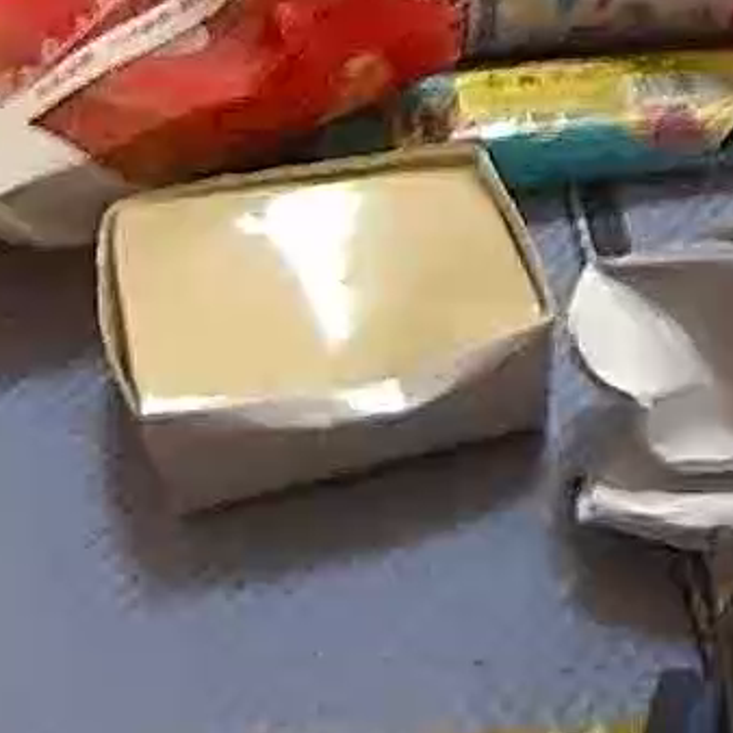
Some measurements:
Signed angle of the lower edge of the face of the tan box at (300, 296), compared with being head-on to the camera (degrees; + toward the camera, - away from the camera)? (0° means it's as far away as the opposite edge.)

42

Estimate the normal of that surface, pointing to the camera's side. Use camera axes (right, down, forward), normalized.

x=0.04, y=-0.63, z=-0.78

